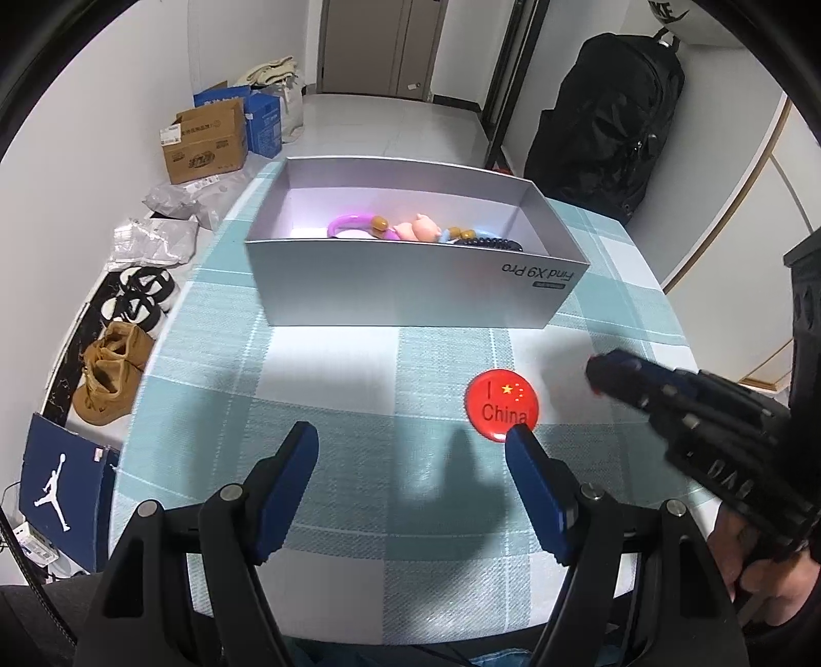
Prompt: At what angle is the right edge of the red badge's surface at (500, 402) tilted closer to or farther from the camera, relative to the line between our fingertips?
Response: farther by 2 deg

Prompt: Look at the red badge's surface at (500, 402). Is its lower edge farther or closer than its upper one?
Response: closer

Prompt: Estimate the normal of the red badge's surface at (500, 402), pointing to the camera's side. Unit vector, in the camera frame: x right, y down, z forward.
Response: x=0.05, y=-0.52, z=-0.85

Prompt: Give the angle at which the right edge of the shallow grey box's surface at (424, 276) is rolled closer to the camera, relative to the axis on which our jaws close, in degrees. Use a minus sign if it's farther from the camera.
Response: -5

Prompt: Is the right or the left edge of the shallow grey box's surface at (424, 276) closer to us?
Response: left

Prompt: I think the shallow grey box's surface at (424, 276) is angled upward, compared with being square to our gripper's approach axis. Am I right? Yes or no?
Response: no

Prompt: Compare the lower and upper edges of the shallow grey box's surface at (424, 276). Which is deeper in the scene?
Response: lower

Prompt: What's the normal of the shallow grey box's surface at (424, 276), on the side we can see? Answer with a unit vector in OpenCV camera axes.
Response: x=0.10, y=0.81, z=-0.58

